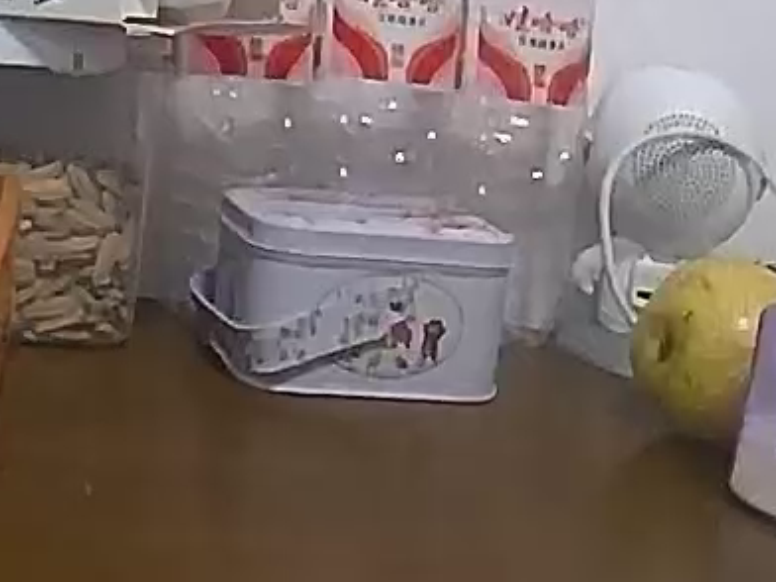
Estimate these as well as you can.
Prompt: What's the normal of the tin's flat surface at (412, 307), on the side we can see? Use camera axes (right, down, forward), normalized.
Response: [0.35, 0.18, -0.92]

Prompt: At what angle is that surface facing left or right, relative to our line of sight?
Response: 22 degrees right.

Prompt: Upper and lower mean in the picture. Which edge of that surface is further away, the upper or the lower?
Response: Lower.

